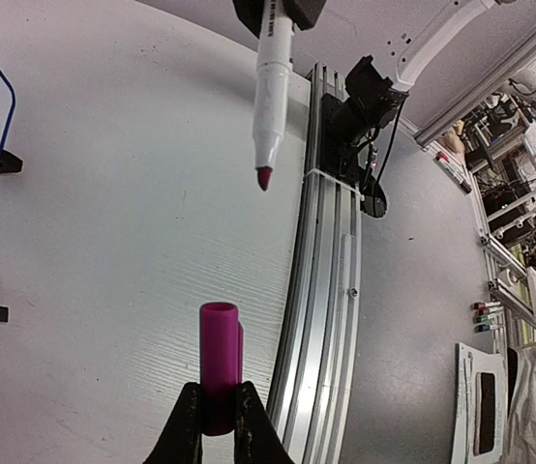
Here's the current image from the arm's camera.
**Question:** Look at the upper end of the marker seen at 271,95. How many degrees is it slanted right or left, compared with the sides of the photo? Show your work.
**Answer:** Ends: upper 278,0; lower 263,189
Result: 4° right

